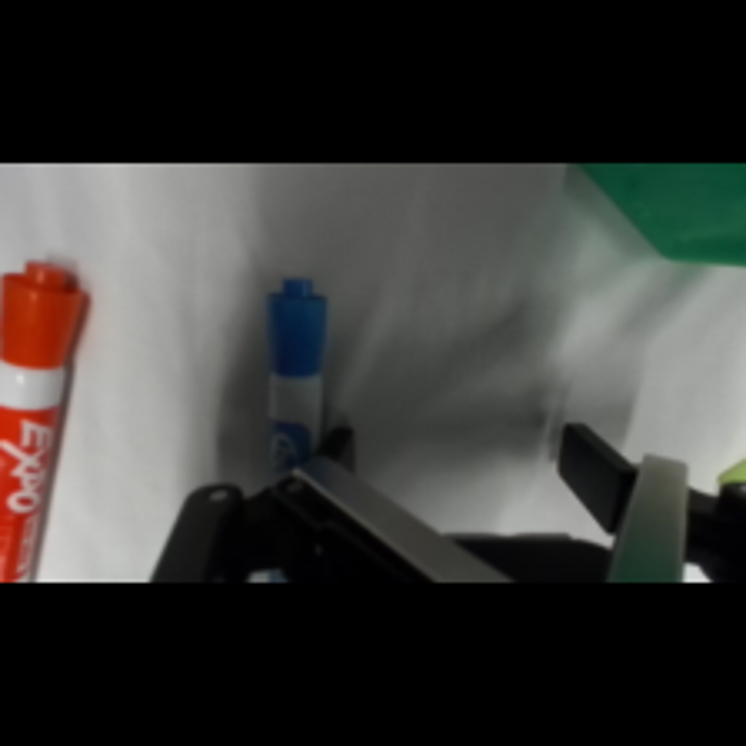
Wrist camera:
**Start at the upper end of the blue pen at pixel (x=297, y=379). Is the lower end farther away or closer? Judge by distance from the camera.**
farther away

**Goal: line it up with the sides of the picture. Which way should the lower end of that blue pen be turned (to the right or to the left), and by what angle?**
turn it right by 1 deg

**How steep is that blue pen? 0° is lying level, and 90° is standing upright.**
1 deg

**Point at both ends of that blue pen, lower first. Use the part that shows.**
(x=295, y=477) and (x=298, y=280)

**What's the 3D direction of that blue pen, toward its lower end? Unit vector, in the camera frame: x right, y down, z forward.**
x=-0.06, y=0.97, z=0.25

